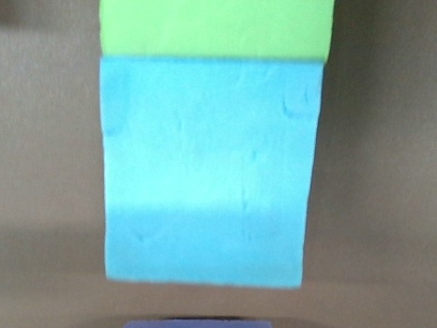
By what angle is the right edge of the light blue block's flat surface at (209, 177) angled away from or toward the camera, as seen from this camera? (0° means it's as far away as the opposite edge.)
Toward the camera by 6°
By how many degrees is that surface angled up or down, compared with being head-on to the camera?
Down by 6°
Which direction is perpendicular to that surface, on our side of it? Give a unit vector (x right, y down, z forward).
(-0.09, 0.07, -0.99)
